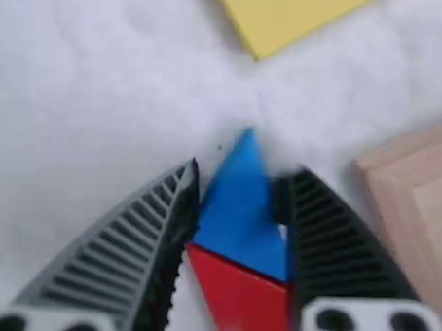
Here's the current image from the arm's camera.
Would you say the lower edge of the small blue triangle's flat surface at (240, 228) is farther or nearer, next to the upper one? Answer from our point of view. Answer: farther
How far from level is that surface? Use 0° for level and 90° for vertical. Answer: 2 degrees
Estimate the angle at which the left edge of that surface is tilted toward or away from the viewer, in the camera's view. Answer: toward by 4 degrees
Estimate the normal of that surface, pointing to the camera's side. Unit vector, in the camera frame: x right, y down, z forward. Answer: (0.01, 0.42, -0.91)
